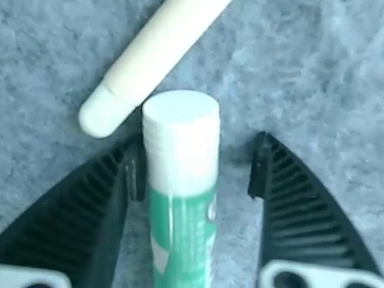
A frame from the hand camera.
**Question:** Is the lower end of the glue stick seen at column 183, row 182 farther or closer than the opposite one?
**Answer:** farther

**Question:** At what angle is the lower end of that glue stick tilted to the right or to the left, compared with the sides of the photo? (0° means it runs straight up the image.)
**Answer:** left by 1°

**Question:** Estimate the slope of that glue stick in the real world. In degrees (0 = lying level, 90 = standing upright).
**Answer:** 2°

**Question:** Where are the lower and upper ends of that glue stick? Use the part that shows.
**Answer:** column 181, row 287 and column 185, row 91

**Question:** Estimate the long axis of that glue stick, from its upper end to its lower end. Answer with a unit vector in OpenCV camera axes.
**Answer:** (-0.02, 0.87, 0.50)

